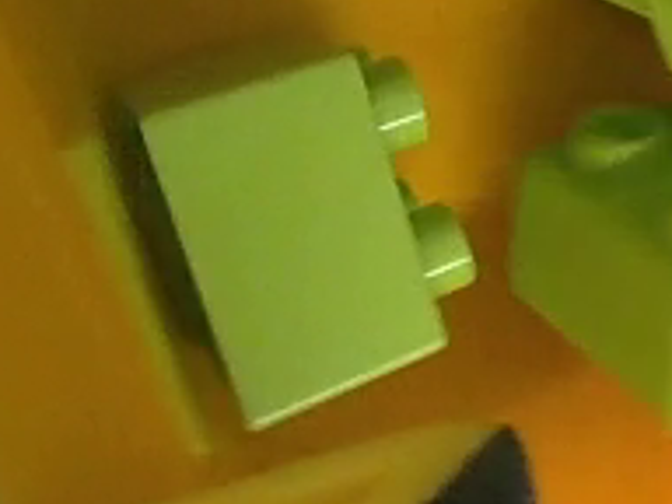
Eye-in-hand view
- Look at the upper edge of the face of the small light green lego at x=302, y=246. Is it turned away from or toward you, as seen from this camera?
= toward me
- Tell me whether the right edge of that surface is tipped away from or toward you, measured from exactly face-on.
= away from me
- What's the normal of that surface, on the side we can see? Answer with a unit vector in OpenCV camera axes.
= (0.21, 0.18, -0.96)
